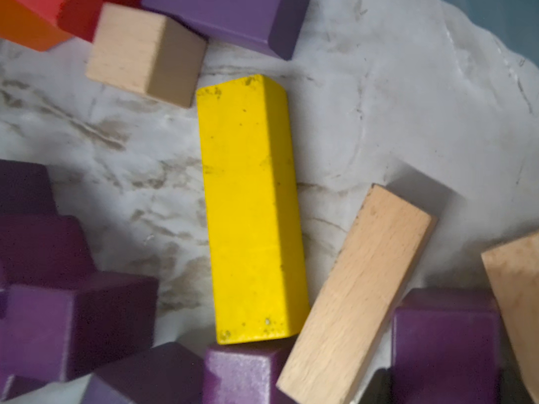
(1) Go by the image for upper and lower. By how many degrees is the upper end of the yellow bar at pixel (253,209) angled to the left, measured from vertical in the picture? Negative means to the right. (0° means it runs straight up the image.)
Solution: 5
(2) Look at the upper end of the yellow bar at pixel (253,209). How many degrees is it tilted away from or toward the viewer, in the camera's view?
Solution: 6° away
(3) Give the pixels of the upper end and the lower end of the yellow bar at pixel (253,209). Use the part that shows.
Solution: (241,73) and (264,343)
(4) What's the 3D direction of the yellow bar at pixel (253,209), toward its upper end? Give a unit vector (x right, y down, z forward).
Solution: x=-0.09, y=-0.99, z=0.11
